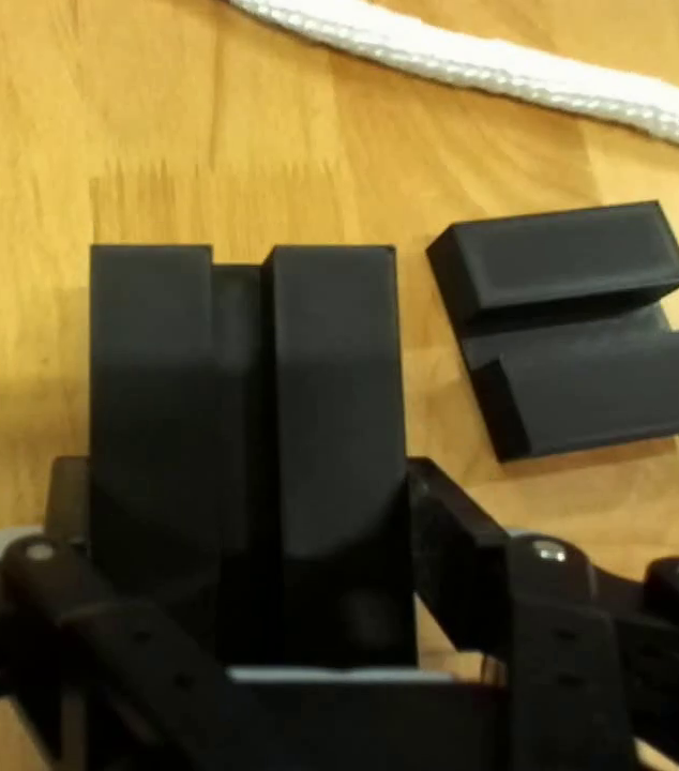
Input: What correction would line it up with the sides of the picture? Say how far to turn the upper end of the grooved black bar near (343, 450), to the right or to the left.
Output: Turn it right by 2 degrees
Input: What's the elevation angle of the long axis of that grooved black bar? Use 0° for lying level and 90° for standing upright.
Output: 11 degrees
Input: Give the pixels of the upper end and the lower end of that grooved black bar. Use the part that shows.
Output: (337, 242) and (349, 666)
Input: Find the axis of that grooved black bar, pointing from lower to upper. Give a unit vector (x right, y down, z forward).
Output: (-0.03, -0.99, 0.14)
